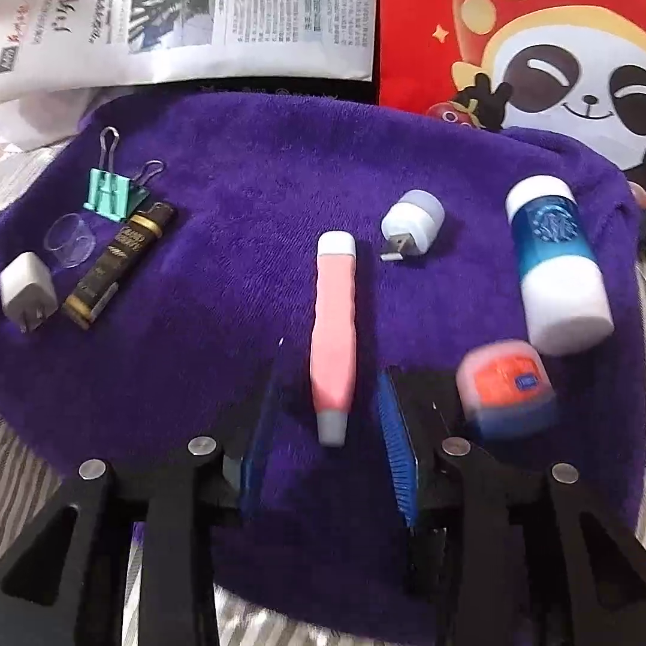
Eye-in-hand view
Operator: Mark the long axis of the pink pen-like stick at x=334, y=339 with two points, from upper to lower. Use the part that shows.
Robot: x=337, y=231 and x=331, y=447
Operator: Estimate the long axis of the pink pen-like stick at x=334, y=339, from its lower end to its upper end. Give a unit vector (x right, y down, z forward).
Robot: [0.04, -0.91, 0.42]
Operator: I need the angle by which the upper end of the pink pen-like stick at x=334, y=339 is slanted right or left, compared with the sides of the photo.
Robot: 2 degrees right
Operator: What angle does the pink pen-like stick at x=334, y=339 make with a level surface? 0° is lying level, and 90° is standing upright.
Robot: 1 degree
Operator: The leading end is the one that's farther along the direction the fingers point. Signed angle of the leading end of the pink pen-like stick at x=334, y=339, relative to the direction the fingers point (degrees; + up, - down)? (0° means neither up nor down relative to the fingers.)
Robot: 44
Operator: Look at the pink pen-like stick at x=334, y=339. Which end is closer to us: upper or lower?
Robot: lower
